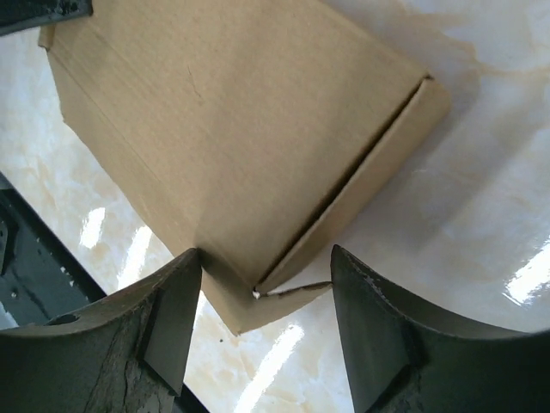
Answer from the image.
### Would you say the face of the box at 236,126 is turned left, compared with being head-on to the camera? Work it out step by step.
Normal (right, down, forward): (-0.51, 0.10, -0.86)
Result: Yes.

